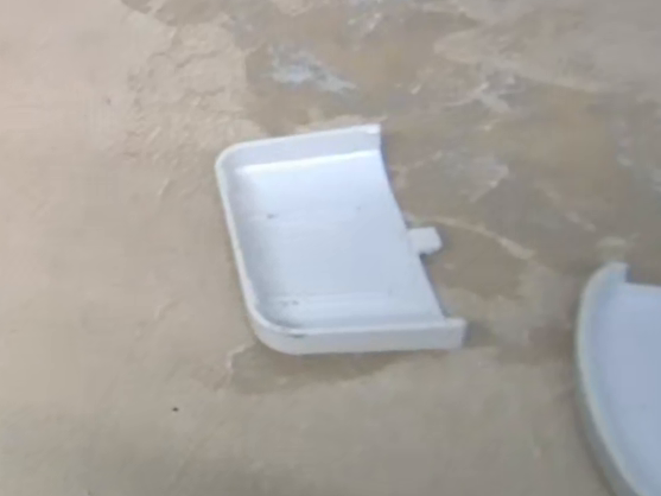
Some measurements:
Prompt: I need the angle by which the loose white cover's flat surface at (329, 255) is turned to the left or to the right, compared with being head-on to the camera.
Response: right by 1 degree

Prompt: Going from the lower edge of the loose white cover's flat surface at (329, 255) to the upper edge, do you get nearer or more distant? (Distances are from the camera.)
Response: more distant

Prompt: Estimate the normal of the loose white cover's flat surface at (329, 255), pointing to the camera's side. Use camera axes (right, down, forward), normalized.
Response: x=0.01, y=-0.57, z=-0.82

